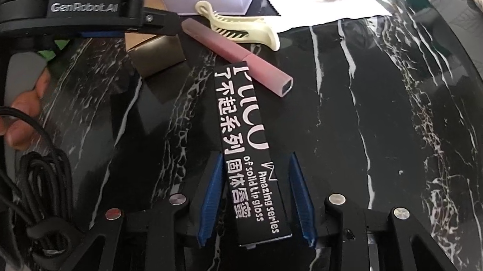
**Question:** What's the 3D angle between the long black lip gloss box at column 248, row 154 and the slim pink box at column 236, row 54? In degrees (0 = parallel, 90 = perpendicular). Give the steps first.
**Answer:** Ends: upper column 230, row 62; lower column 267, row 244
Axis, lower to upper (right, down, forward): [-0.16, -0.86, 0.48]
Other ends: right column 291, row 89; left column 182, row 22
Other axis, left to right: [0.68, 0.60, -0.42]
Result: 34 deg

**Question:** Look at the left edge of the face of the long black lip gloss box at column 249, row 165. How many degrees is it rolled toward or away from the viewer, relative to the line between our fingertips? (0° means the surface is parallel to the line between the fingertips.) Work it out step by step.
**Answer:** Normal (right, down, forward): [-0.15, -0.46, -0.88]
Line between the fingertips: [1.00, 0.01, -0.07]
Result: 5 deg away

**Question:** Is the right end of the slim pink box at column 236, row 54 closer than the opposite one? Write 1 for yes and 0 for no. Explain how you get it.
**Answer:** Ends: right column 291, row 89; left column 182, row 22
Axis, left to right (right, down, forward): [0.68, 0.60, -0.42]
Result: 1

